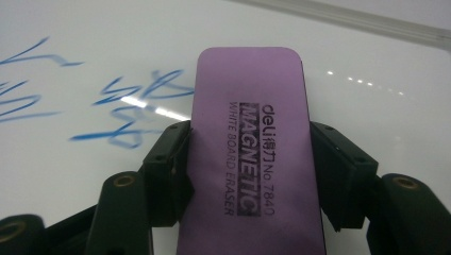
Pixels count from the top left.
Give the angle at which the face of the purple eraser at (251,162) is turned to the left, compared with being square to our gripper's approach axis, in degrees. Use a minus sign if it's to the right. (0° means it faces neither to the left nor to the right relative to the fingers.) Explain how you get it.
Normal (right, down, forward): (-0.05, -0.34, -0.94)
Fingers: (-0.01, -0.31, 0.95)
Result: 4

